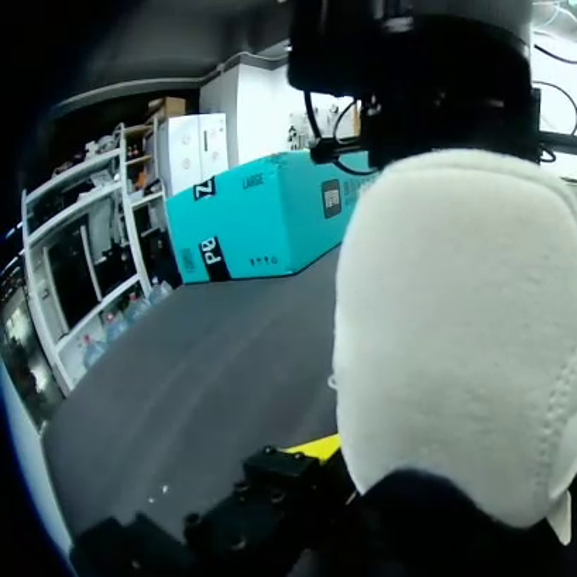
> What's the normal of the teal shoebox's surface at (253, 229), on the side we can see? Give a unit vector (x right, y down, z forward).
[-0.53, 0.45, -0.72]
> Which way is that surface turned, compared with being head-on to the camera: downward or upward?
Down.
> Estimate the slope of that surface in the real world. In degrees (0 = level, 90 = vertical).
89°.
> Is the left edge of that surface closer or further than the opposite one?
Further.
